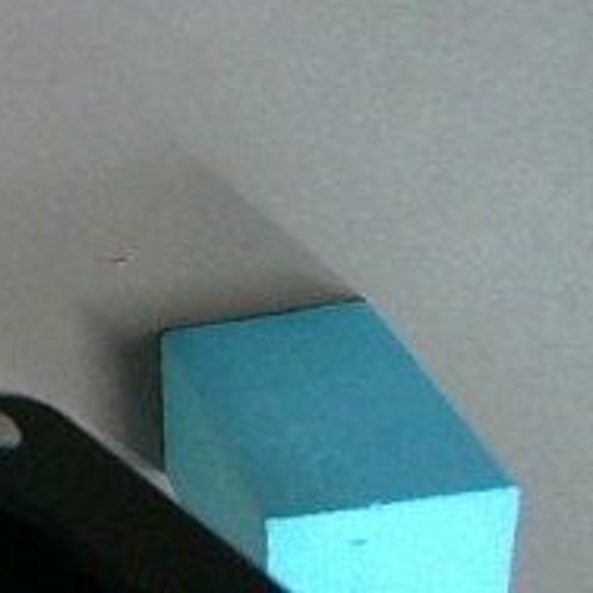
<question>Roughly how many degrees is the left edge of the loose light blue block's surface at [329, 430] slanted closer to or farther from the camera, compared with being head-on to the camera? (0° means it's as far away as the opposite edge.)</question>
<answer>7° closer to the camera</answer>
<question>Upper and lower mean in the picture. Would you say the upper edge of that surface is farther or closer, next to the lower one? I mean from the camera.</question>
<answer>Farther</answer>
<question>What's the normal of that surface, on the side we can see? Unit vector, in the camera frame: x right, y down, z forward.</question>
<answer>(0.08, -0.70, -0.71)</answer>
